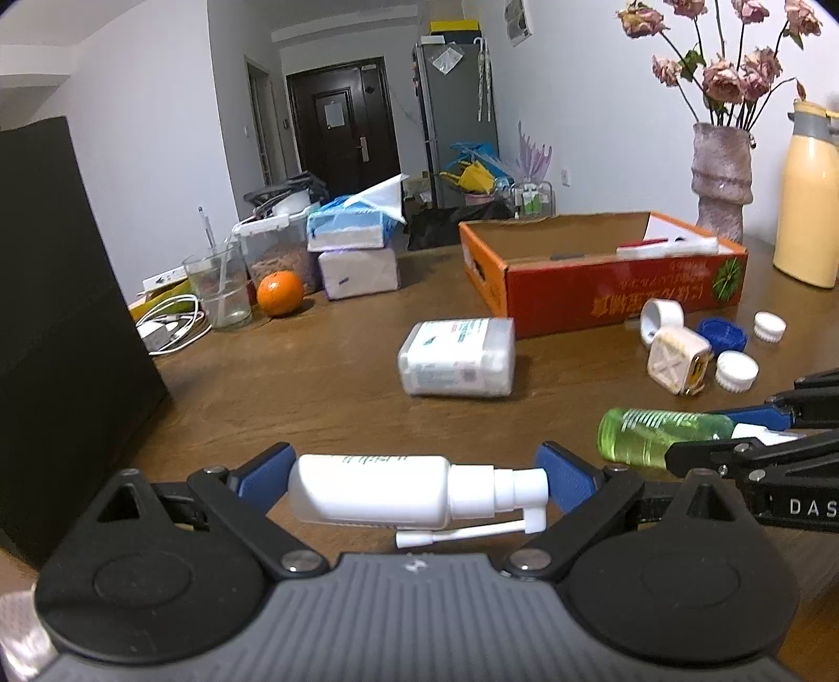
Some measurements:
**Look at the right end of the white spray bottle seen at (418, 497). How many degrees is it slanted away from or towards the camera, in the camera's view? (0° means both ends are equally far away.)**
1° towards the camera

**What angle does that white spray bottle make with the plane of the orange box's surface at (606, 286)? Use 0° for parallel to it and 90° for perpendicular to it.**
9°

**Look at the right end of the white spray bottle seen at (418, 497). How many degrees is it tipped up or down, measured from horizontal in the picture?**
4° down

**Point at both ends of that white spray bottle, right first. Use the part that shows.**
(549, 500) and (287, 482)

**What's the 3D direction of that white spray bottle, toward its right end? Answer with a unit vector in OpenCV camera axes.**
[1.00, 0.06, -0.04]

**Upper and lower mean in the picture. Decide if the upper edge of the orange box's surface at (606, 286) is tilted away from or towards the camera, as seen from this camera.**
towards the camera

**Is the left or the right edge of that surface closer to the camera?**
the left edge

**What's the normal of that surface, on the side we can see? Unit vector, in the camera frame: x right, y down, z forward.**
[0.09, 0.51, -0.86]

